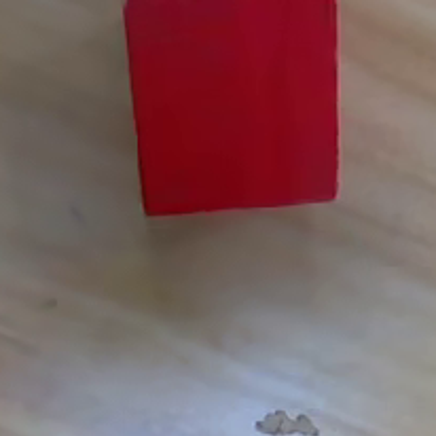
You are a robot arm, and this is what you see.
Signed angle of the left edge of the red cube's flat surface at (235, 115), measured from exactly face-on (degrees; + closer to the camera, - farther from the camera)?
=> 7
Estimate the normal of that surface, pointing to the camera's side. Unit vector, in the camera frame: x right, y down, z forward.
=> (0.10, 0.11, -0.99)
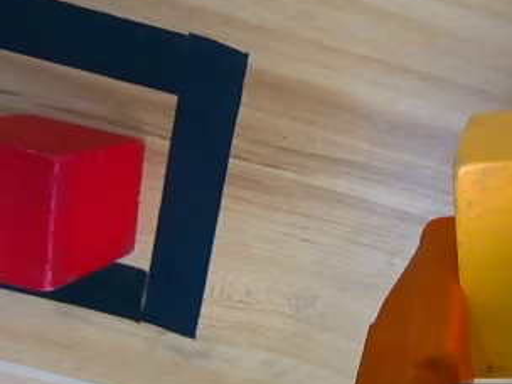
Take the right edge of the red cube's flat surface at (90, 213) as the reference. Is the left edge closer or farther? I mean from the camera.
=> Closer
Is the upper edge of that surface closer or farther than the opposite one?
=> Closer
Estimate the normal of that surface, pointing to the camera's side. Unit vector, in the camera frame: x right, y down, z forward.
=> (0.90, 0.22, -0.38)
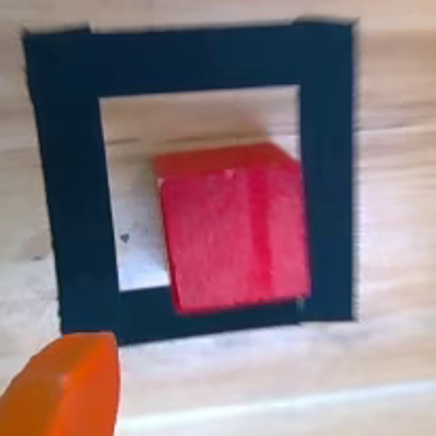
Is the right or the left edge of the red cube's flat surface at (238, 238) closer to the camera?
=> Left
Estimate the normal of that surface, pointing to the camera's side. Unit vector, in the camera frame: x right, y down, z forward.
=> (0.16, 0.23, -0.96)
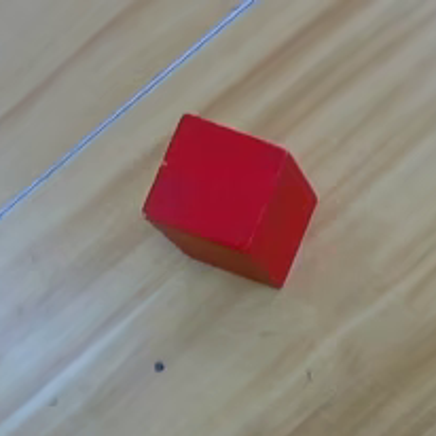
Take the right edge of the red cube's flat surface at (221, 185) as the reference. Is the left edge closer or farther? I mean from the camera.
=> Farther
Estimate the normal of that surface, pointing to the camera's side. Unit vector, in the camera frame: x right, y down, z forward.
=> (-0.31, -0.39, -0.87)
